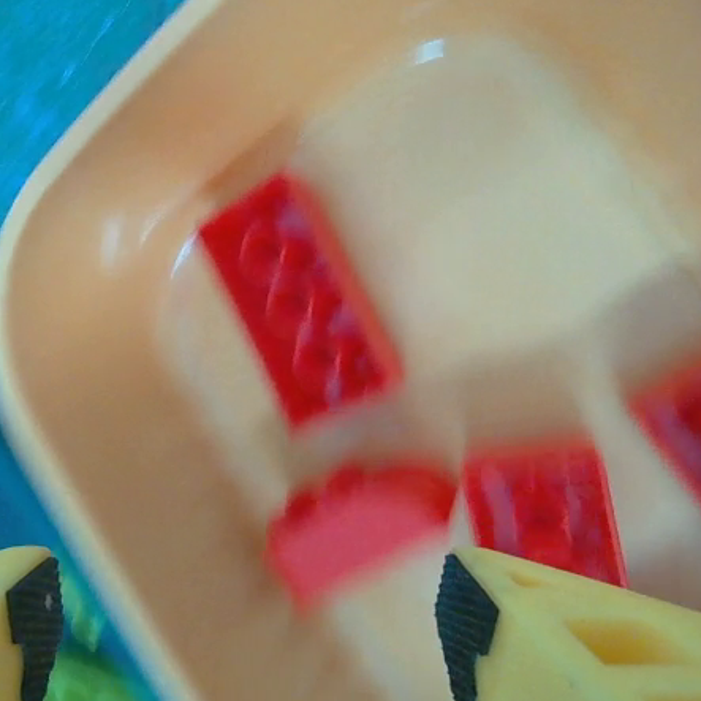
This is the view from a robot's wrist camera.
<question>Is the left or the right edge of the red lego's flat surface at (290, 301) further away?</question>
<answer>The left edge.</answer>
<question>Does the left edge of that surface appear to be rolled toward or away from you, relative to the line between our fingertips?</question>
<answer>Away.</answer>
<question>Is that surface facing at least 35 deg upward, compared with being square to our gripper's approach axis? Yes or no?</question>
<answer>No.</answer>
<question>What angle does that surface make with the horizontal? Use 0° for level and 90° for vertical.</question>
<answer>4 deg.</answer>
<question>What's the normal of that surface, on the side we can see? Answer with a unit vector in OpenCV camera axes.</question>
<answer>x=-0.20, y=0.18, z=-0.96</answer>
